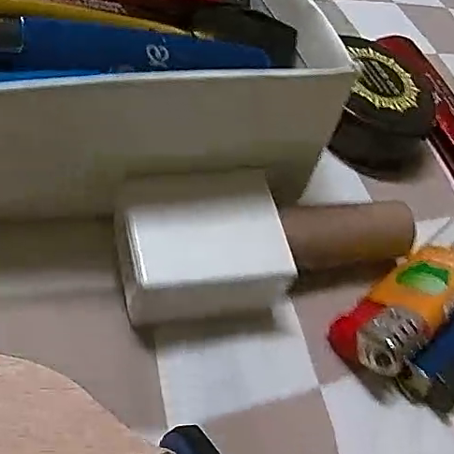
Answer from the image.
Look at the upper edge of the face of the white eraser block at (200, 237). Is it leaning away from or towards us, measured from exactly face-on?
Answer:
Away from us.
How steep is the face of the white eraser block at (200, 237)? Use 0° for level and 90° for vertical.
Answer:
5 deg.
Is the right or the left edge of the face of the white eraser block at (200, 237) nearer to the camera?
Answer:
The left edge.
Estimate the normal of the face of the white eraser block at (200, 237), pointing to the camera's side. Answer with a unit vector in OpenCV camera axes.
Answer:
x=0.24, y=-0.58, z=-0.78
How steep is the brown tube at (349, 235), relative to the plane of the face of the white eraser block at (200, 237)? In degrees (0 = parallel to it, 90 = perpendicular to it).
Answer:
1 deg.
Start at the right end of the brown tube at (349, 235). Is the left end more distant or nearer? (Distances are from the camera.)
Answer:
Nearer.
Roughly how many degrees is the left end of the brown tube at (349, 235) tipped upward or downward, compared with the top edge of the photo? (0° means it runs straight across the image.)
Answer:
5 deg downward.
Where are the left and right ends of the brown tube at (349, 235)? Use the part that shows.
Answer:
(282, 241) and (415, 230)
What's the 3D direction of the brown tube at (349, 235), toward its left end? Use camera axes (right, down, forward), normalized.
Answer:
x=-0.94, y=0.08, z=-0.32
